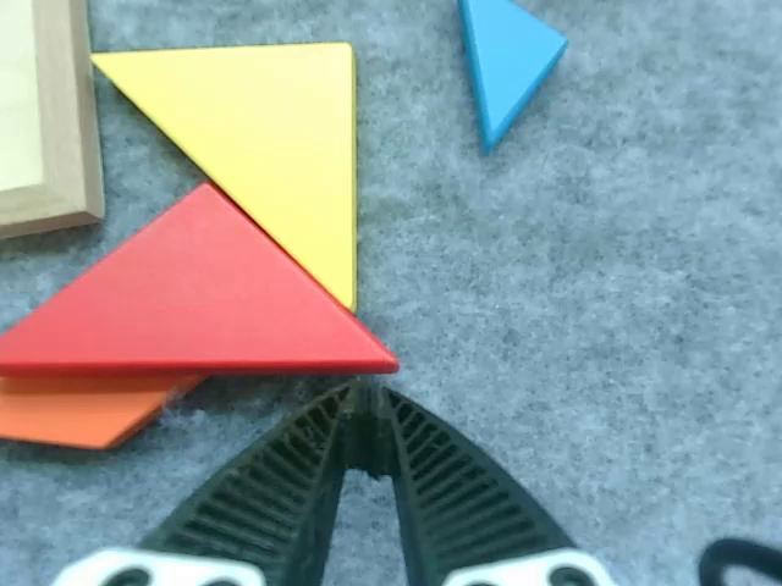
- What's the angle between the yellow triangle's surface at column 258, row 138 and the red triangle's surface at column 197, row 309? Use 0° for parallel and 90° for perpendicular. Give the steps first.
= Normal (right, down, forward): [-0.08, -0.14, -0.99]
Other normal: [-0.06, -0.33, -0.94]
Result: 11 degrees
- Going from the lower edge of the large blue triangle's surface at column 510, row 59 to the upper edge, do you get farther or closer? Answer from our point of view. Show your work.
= Normal (right, down, forward): [-0.07, -0.13, -0.99]
Result: farther
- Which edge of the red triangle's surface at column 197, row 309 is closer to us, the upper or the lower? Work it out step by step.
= Normal (right, down, forward): [-0.06, -0.33, -0.94]
Result: lower
